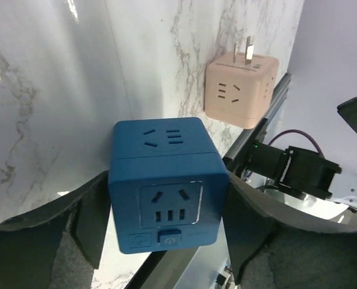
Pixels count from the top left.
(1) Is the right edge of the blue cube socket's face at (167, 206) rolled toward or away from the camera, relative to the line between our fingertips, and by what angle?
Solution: Away by 9 deg.
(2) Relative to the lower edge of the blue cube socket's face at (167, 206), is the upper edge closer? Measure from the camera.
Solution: Yes.
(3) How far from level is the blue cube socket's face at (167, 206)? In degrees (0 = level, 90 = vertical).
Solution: 44 deg.
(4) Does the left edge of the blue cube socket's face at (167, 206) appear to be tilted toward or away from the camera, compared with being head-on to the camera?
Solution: Toward.
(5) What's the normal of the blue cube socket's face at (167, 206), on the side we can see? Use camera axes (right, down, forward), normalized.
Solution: (0.20, 0.53, -0.82)
